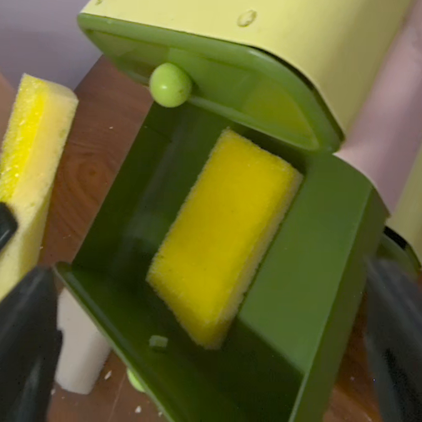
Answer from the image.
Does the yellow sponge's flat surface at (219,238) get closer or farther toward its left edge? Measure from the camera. farther
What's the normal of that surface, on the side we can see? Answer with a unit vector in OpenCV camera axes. [-0.41, -0.10, -0.91]
